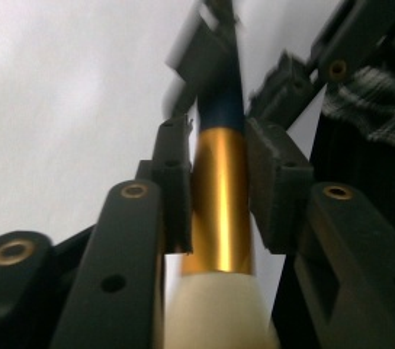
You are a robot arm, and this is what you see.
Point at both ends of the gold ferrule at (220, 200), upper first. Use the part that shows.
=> (217, 128) and (223, 274)
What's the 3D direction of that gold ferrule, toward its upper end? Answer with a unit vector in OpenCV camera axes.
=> [-0.02, -0.97, 0.25]
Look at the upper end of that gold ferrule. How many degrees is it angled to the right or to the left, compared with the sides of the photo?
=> 2 degrees to the left.
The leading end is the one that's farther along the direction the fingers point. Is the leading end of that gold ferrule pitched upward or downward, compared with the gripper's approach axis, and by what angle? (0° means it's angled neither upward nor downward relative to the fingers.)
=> 58 degrees upward.
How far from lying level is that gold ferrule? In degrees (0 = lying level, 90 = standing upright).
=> 0 degrees.
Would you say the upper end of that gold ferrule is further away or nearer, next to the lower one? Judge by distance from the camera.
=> Further away.
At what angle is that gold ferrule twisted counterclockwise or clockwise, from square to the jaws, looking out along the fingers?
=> 2 degrees counterclockwise.
